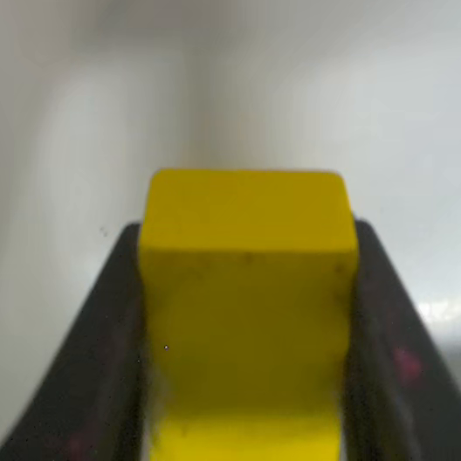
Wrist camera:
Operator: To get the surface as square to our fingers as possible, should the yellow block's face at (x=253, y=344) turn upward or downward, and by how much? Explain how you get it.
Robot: Normal (right, down, forward): x=-0.01, y=0.61, z=-0.79
Fingers: x=0.02, y=-0.80, z=0.60
Result: turn it 15 deg down
